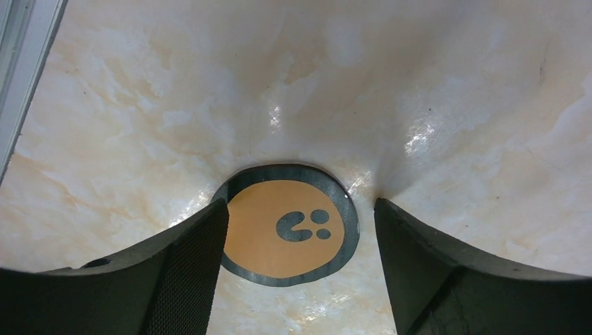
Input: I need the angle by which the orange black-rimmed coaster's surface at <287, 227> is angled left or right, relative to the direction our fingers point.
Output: left by 4 degrees
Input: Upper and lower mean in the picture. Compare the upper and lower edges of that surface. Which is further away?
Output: lower
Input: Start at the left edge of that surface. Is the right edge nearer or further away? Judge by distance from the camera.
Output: nearer
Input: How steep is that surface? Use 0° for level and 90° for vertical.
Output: 1 degree
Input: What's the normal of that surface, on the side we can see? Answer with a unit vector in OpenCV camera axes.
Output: (-0.09, 0.52, -0.85)
